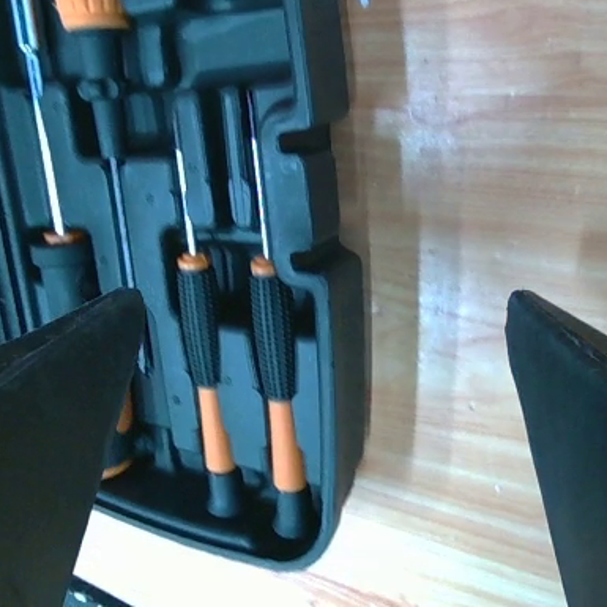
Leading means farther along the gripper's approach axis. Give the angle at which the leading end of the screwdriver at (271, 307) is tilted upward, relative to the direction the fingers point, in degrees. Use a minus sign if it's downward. 52
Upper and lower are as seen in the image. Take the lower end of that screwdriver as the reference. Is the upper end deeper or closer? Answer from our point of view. closer
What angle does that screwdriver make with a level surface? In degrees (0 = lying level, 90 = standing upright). 1 deg
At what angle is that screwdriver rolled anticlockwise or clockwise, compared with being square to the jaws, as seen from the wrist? anticlockwise by 5 deg
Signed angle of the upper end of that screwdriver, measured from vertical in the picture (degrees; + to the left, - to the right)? 6
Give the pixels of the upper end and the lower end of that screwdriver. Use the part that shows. (250, 93) and (294, 539)
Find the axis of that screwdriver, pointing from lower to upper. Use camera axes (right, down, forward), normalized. [-0.08, -0.95, -0.31]
